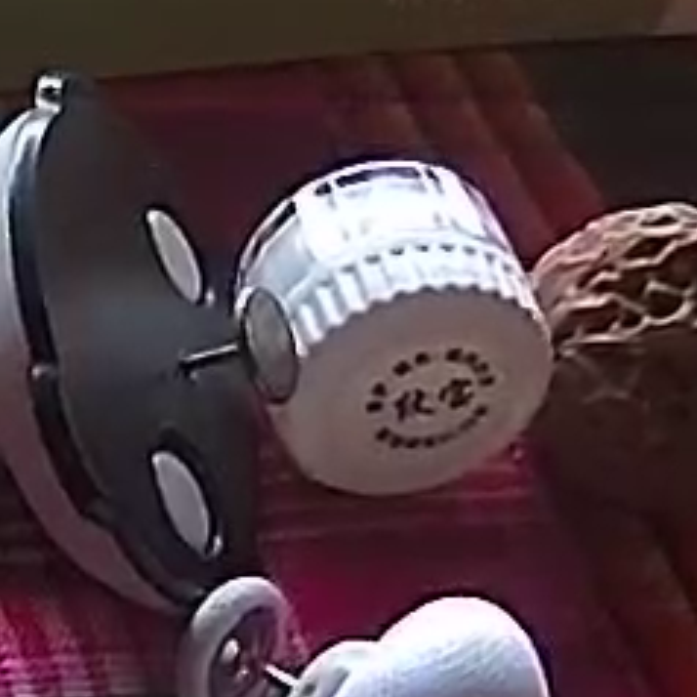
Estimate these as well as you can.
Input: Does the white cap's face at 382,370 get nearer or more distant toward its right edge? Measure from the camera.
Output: More distant.
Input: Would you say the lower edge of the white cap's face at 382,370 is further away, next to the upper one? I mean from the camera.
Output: Yes.
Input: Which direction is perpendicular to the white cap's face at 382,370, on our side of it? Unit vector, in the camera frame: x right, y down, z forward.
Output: x=0.26, y=0.65, z=-0.71
